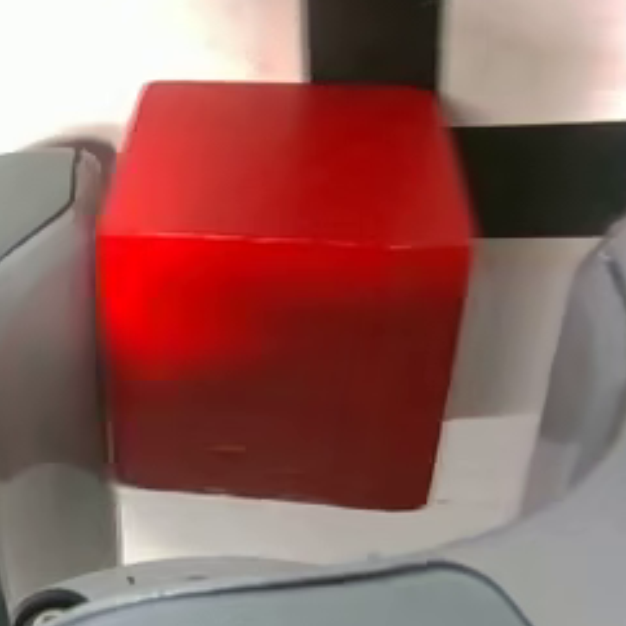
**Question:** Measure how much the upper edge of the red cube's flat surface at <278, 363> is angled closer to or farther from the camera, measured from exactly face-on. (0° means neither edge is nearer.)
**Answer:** 35° closer.

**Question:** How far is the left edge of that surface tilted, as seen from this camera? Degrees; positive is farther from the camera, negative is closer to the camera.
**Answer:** 3

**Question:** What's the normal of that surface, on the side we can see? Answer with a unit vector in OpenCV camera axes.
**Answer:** [-0.01, 0.54, -0.84]

